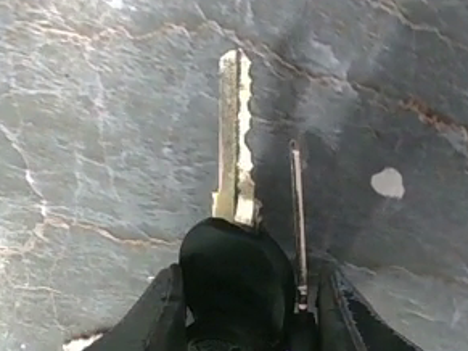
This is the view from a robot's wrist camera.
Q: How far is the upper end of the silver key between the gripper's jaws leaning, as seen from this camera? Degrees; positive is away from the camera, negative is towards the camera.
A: -7
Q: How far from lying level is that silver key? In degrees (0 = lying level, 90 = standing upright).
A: 13 degrees
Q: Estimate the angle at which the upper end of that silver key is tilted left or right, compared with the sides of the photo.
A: 1 degree left
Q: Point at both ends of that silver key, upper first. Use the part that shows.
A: (x=233, y=49) and (x=235, y=226)
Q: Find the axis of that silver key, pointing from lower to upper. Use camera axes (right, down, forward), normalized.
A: (-0.01, -0.98, -0.17)
